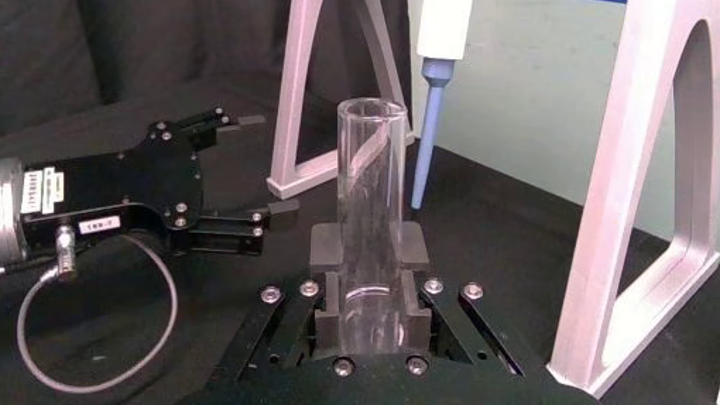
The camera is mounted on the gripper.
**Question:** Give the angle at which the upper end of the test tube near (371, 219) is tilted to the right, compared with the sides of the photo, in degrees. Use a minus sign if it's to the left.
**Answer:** 1

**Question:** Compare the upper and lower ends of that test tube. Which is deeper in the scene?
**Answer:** lower

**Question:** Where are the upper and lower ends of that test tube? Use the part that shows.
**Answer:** (373, 99) and (369, 353)

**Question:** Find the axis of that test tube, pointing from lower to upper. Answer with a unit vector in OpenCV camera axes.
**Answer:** x=0.01, y=-0.92, z=-0.39

